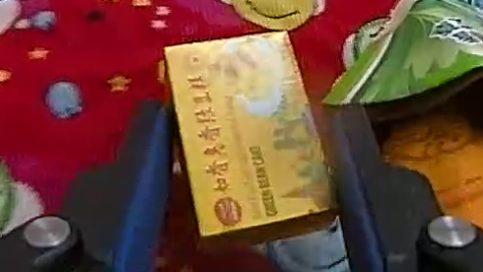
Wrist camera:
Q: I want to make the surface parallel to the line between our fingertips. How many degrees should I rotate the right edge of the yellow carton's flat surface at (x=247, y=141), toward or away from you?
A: turn it 5° toward me
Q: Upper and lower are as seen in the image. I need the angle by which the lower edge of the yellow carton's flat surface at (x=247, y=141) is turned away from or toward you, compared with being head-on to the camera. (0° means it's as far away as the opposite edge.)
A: 21° toward
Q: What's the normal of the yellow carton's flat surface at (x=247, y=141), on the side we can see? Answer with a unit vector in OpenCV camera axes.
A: x=0.08, y=-0.36, z=-0.93
